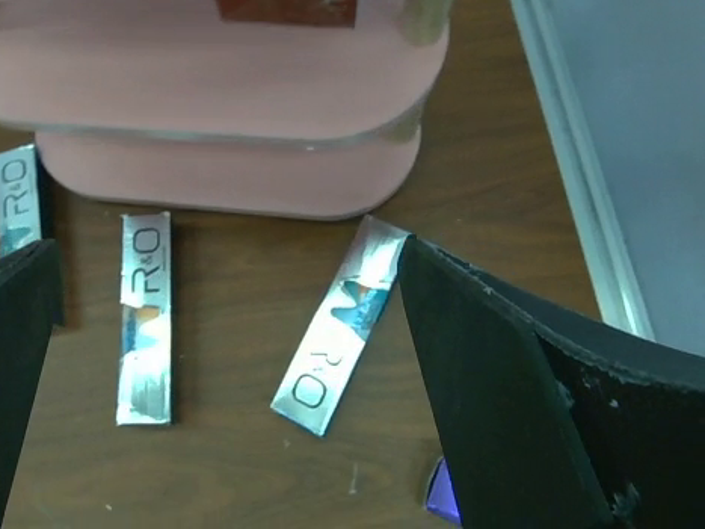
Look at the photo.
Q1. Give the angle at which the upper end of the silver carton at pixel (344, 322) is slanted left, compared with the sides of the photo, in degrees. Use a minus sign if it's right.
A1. -25

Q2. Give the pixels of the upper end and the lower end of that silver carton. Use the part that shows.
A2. (390, 225) and (296, 423)

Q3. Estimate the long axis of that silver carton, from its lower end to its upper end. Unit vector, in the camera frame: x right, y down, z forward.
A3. x=0.43, y=-0.88, z=0.22

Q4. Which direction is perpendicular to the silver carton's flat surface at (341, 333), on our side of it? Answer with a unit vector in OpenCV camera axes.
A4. x=0.03, y=-0.22, z=-0.97

